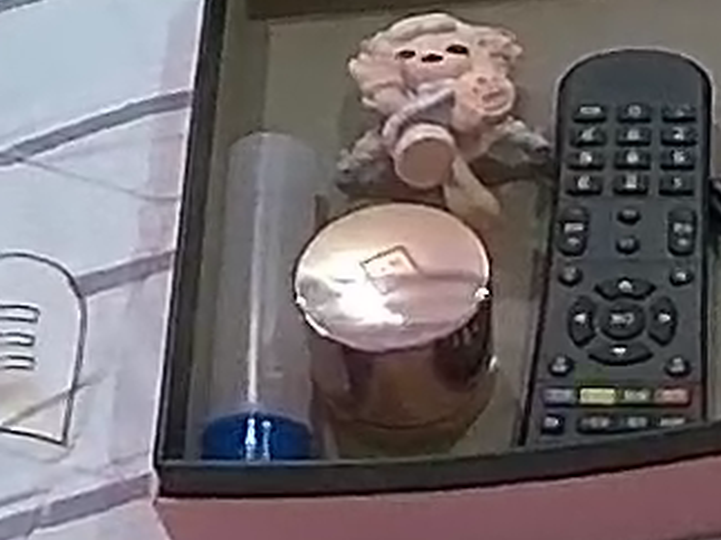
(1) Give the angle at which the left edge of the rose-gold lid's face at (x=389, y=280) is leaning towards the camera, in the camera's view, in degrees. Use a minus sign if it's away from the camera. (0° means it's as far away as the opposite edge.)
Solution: -3
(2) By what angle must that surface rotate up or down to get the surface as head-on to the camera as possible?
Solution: Turn it down by 33°
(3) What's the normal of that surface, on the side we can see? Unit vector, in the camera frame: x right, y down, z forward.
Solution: [-0.06, -0.56, -0.83]
